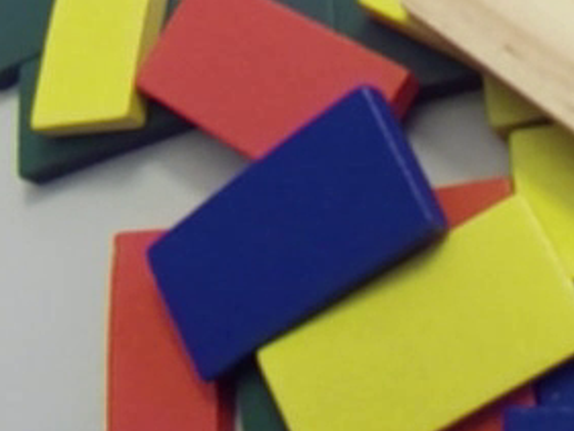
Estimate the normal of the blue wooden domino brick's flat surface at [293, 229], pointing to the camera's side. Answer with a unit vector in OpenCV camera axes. [-0.52, 0.00, -0.86]
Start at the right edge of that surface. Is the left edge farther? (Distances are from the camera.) Yes.
